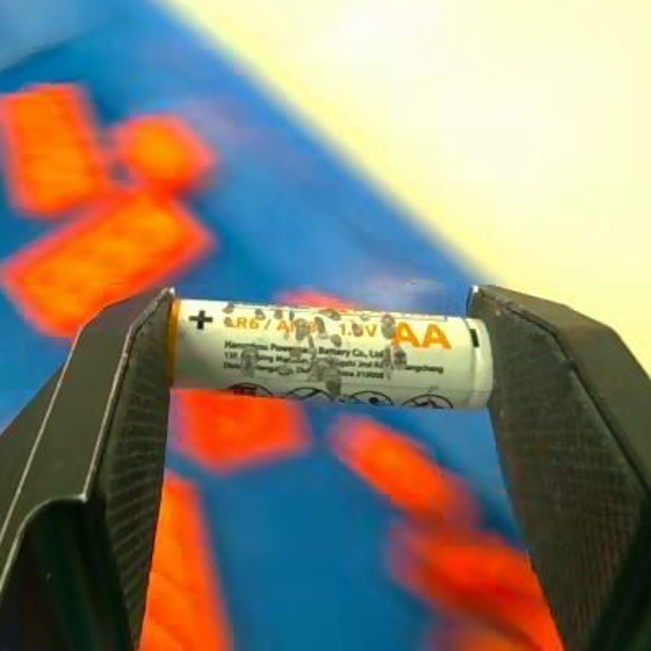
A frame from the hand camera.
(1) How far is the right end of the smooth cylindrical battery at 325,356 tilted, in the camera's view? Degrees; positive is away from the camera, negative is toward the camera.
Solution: 8
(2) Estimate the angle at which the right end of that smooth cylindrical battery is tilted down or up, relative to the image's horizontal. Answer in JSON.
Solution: {"direction": "down", "degrees": 4}
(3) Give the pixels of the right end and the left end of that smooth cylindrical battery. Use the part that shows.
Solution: 492,368 and 170,344
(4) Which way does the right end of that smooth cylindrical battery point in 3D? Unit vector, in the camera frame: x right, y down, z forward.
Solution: [0.99, 0.07, 0.14]
